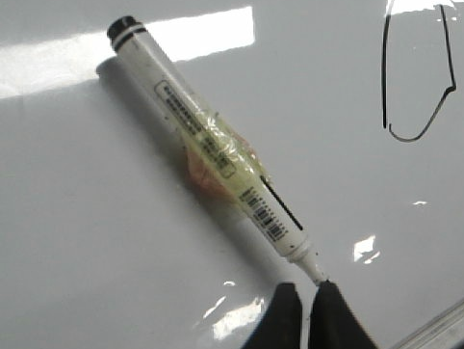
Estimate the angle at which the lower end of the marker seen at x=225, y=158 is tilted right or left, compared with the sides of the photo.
39 degrees right
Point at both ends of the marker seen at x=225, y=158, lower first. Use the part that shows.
x=323, y=281 and x=115, y=21
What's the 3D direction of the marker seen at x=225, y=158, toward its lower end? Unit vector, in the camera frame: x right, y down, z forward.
(0.62, 0.78, 0.02)
